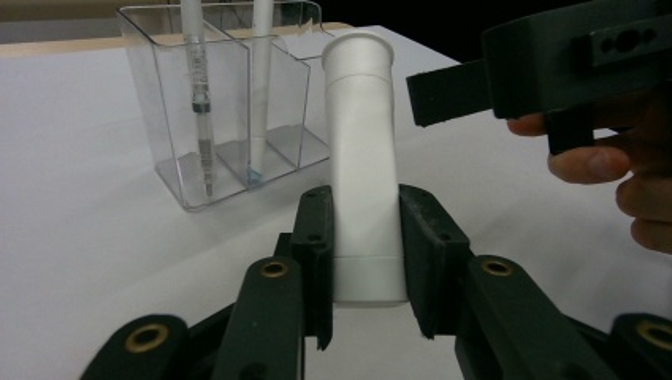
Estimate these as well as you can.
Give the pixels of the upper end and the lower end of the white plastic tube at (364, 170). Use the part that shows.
(353, 31) and (374, 305)
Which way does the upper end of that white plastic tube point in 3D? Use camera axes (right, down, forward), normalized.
(-0.04, -0.93, 0.37)
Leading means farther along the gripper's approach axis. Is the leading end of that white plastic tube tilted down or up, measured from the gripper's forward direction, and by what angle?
up by 51°
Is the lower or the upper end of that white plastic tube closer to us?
lower
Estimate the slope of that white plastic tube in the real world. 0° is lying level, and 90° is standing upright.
27°
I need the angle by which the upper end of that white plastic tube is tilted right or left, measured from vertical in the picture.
left by 4°
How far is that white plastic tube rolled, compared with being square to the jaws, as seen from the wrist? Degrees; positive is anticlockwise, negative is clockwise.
3
